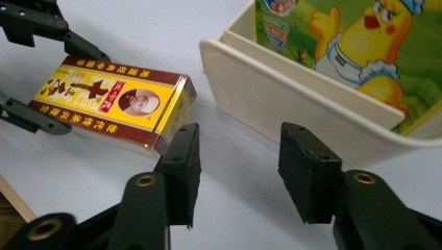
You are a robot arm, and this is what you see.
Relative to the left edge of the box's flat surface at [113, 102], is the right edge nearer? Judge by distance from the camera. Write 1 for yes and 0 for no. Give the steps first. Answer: Normal (right, down, forward): x=-0.16, y=-0.46, z=-0.87
Result: 1
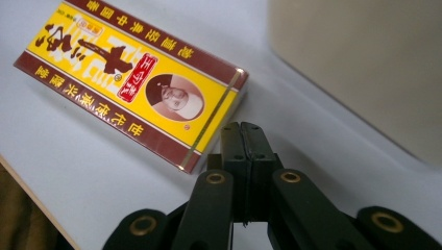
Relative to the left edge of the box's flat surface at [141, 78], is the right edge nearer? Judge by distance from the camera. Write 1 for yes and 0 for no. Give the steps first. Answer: Normal (right, down, forward): x=-0.07, y=-0.20, z=-0.98
Result: 1
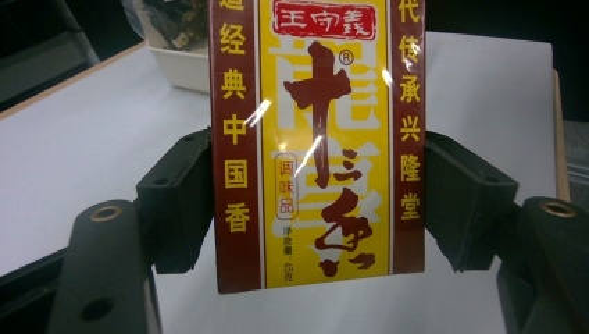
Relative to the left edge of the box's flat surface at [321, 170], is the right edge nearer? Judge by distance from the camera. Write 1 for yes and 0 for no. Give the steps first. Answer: Normal (right, down, forward): x=0.10, y=-0.08, z=-0.99
Result: 0
